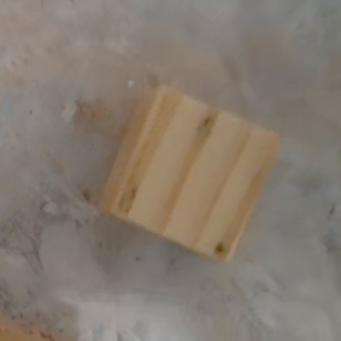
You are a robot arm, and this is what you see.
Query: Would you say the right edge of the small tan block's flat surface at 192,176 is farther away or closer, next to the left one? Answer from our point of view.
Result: farther away
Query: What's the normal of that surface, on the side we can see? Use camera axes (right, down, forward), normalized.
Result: [0.32, 0.02, -0.95]
